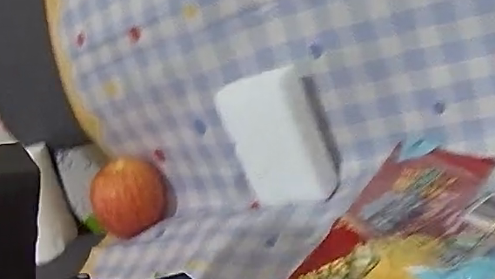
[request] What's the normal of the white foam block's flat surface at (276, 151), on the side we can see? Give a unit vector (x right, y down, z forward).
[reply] [-0.52, 0.43, -0.74]
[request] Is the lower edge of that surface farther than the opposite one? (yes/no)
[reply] yes
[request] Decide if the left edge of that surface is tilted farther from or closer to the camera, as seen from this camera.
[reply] farther
